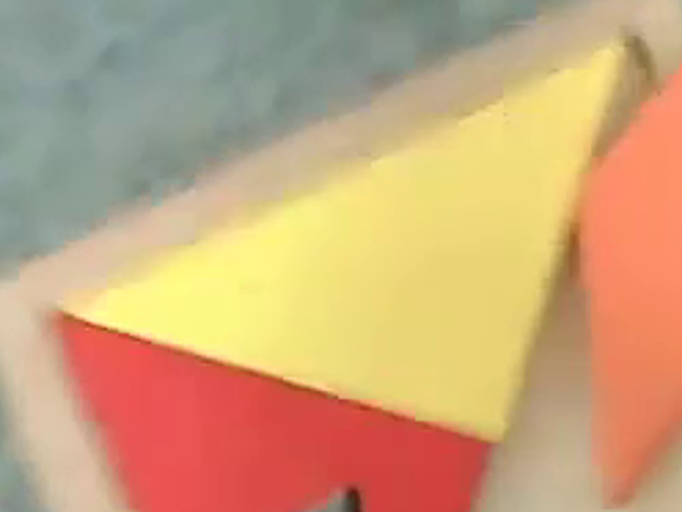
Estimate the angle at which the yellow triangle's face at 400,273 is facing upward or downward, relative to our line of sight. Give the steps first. Normal (right, down, forward): [-0.16, -0.29, -0.94]
Result: 16° upward
